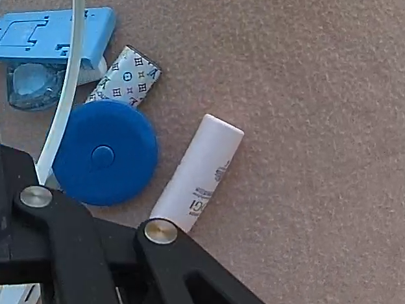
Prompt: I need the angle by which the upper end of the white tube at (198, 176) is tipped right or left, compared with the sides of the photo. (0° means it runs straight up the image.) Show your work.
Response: Ends: upper (227, 122); lower (165, 227)
Result: 30 deg right

